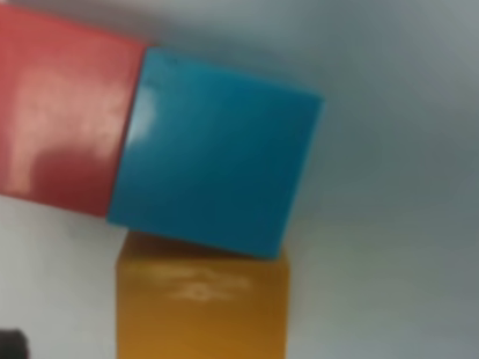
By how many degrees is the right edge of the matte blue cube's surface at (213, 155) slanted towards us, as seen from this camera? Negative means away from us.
-2
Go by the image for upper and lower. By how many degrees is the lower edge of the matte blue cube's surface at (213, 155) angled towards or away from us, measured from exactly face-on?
8 degrees away from us.
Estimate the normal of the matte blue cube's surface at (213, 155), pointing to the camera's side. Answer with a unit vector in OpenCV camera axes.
[0.06, 0.17, -0.98]
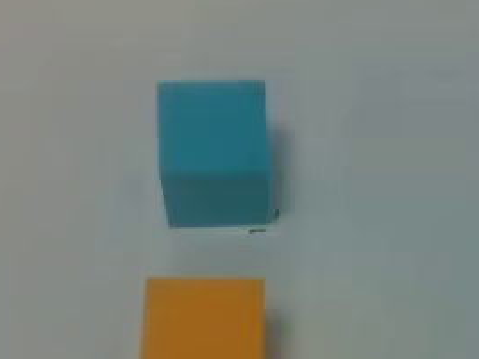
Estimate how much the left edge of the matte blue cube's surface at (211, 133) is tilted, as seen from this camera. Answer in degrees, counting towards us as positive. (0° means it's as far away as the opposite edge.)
-1
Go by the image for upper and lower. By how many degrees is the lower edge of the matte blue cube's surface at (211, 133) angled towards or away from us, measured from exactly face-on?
36 degrees towards us.
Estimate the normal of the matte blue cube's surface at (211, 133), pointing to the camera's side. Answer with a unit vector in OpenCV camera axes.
[0.00, -0.55, -0.83]
